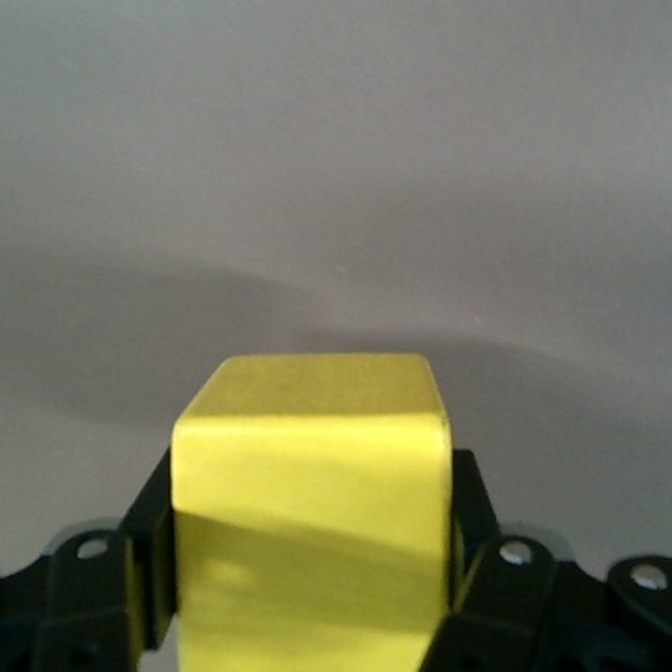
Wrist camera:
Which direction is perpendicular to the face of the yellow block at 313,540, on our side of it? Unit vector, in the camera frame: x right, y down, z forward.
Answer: x=-0.05, y=0.18, z=-0.98
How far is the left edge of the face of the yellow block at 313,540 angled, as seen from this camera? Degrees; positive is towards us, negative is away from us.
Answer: -5
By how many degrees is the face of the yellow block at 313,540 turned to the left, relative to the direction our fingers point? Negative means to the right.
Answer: 1
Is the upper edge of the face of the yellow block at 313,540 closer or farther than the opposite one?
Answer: closer
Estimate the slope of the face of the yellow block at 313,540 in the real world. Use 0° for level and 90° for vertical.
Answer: 10 degrees
